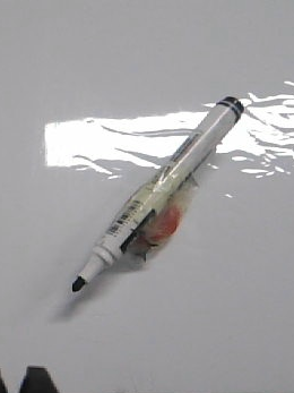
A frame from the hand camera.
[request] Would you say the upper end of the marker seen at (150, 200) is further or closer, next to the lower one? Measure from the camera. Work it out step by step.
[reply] Ends: upper (237, 99); lower (72, 290)
Axis, lower to upper (right, down, forward): x=0.57, y=-0.68, z=0.46
Result: further
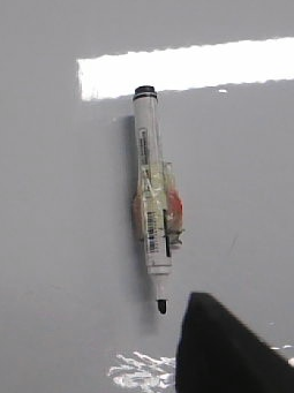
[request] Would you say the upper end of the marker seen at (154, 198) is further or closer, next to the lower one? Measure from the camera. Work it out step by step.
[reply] Ends: upper (145, 85); lower (164, 313)
Axis, lower to upper (right, down, forward): x=-0.07, y=-0.98, z=0.19
Result: further
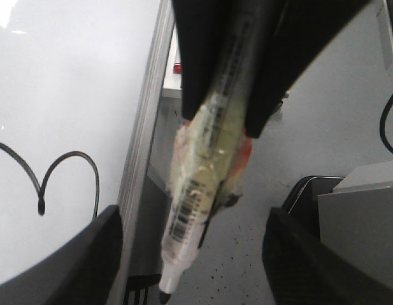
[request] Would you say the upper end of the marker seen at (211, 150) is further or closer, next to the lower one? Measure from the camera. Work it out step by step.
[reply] Ends: upper (256, 0); lower (165, 304)
Axis, lower to upper (right, down, forward): x=0.25, y=-0.89, z=-0.39
Result: closer
